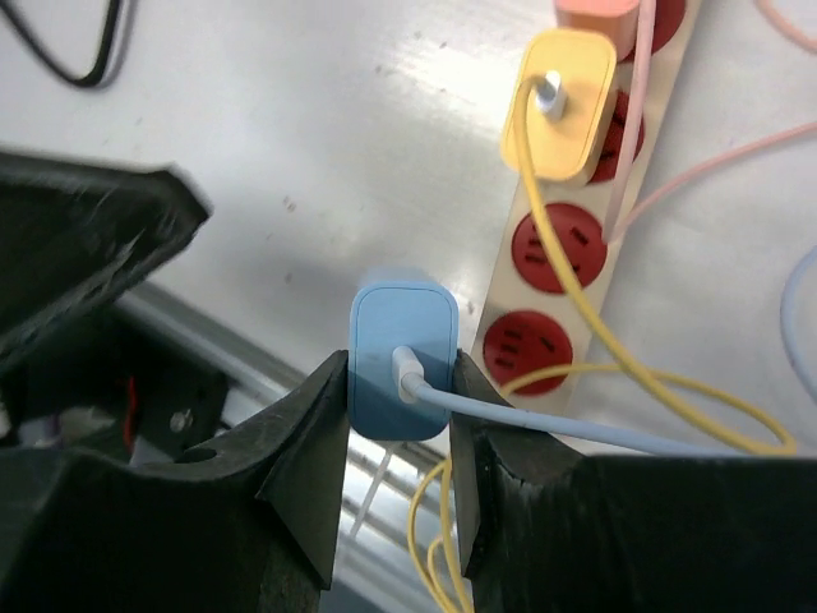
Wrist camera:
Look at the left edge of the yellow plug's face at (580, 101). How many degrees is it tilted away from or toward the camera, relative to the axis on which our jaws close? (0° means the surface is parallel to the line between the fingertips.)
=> 23 degrees away
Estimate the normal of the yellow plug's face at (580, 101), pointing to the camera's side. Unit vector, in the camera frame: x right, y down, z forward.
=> x=-0.43, y=0.14, z=-0.89
